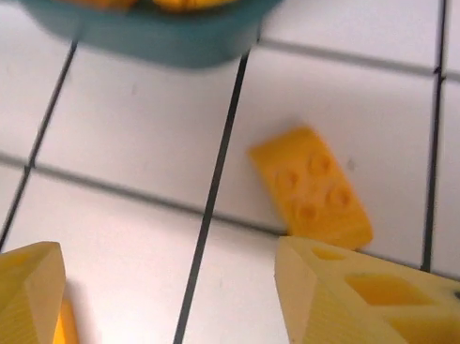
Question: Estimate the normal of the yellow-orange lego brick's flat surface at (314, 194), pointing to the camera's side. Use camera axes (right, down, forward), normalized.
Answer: x=-0.04, y=-0.17, z=-0.98

